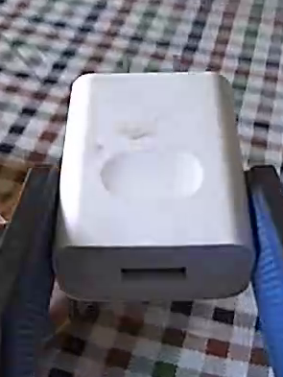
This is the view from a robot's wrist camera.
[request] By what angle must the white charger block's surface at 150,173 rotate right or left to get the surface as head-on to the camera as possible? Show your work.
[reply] Normal (right, down, forward): (-0.03, -0.57, -0.82)
Result: turn it 2° right
